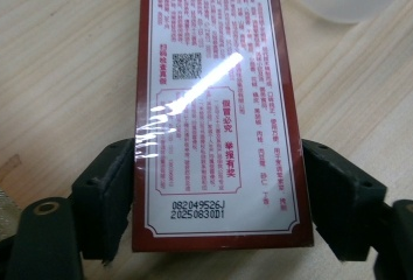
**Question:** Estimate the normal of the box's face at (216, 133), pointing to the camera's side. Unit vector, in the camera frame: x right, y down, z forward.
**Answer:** [0.04, -0.23, -0.97]

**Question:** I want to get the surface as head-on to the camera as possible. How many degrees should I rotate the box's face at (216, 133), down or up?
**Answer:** turn it down by 15°

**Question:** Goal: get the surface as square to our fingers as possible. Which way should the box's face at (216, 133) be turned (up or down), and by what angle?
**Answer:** turn it down by 31°

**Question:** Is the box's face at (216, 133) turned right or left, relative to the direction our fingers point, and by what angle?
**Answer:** left by 1°

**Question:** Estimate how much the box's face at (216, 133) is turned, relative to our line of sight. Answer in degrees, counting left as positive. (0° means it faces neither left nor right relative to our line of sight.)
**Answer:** -4

